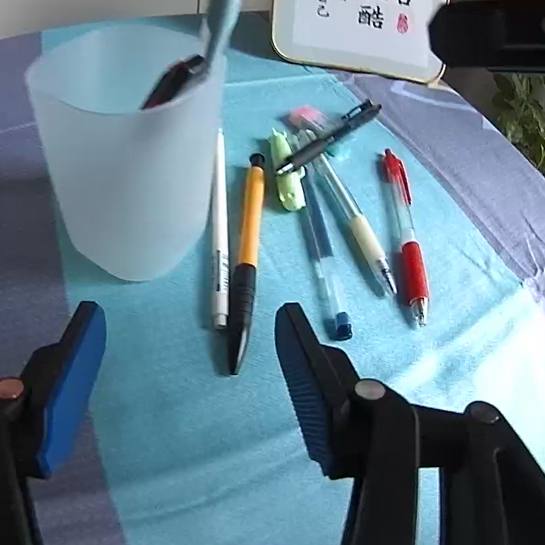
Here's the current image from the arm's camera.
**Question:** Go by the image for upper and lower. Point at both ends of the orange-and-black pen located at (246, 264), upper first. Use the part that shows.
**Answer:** (257, 153) and (232, 374)

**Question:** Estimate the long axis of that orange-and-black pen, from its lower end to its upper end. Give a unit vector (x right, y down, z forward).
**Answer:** (0.05, -0.84, 0.54)

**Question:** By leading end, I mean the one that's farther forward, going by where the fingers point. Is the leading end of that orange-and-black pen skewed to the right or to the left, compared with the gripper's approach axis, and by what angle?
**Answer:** 12° right

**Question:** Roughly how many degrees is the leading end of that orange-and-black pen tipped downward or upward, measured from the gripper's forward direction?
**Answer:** 34° up

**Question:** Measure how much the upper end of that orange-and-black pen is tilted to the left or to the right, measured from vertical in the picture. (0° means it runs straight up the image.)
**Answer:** 6° right

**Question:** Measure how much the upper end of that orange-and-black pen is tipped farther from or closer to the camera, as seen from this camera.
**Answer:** 36° farther

